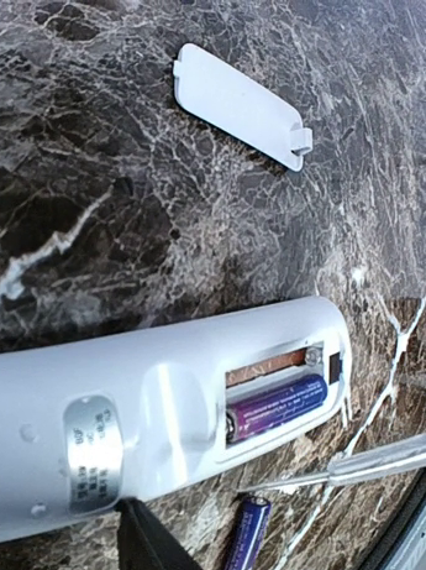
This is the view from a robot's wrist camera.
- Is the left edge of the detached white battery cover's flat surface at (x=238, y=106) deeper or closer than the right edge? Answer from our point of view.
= Closer
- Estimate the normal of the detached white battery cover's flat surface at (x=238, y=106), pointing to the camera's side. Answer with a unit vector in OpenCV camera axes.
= x=0.64, y=0.00, z=-0.76
